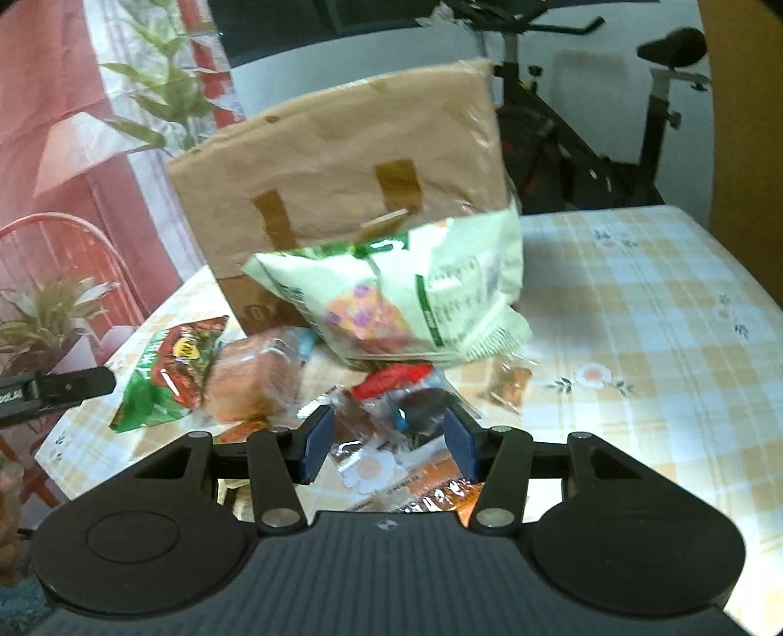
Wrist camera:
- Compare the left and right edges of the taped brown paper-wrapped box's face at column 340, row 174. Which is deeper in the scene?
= the left edge
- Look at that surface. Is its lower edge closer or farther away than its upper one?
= farther away
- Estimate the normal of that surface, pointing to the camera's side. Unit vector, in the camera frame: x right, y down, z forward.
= x=-0.25, y=0.62, z=-0.75
